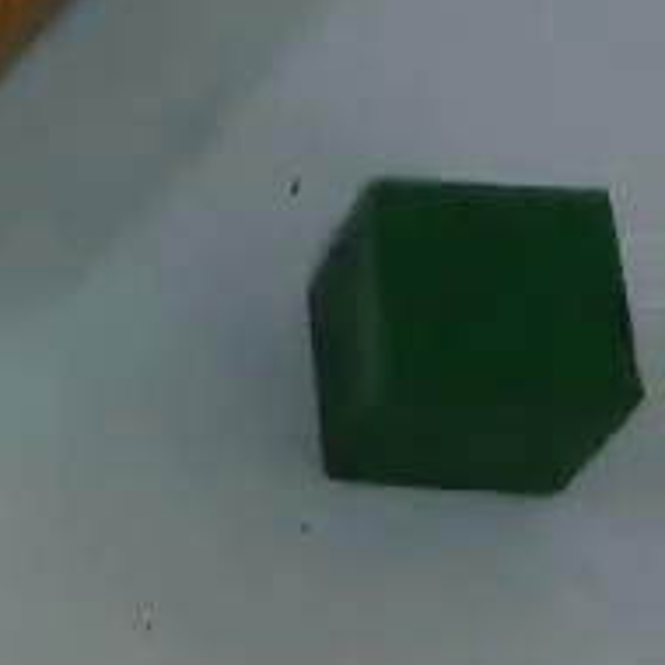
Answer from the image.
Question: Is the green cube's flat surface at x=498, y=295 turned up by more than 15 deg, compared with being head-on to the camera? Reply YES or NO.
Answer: YES

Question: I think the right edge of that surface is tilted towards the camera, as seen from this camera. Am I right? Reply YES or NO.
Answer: NO

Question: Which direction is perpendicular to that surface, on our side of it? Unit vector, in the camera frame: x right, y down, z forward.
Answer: (0.23, -0.45, -0.86)

